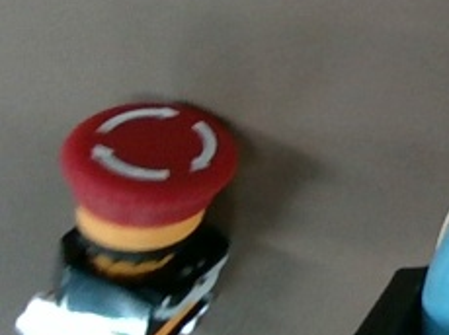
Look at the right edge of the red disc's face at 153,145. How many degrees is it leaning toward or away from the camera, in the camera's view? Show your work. Normal (right, down, forward): x=0.09, y=-0.72, z=-0.69
Result: away by 4 degrees
